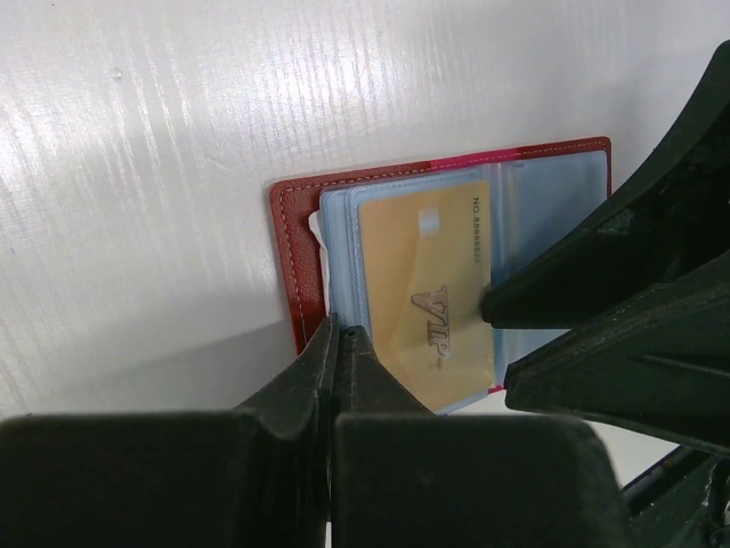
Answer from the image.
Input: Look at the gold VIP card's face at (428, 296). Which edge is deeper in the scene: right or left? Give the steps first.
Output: Normal (right, down, forward): [0.44, 0.17, -0.88]
Result: the right edge
